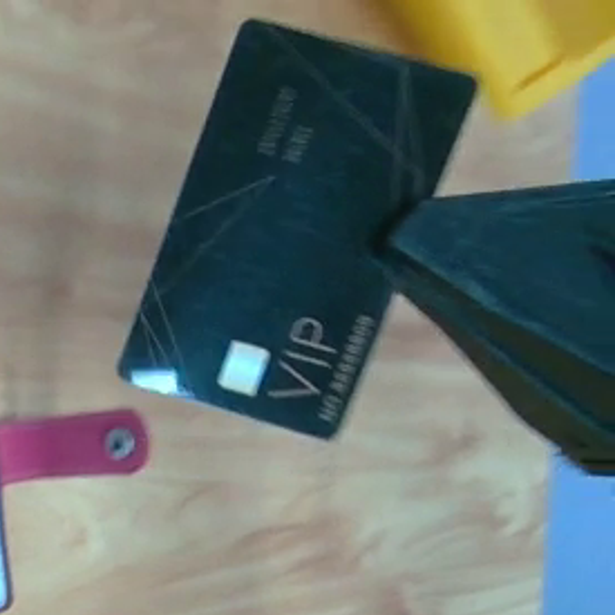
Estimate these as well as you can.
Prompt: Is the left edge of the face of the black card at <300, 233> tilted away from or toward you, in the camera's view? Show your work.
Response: Normal (right, down, forward): x=0.38, y=-0.11, z=-0.92
Result: Toward.

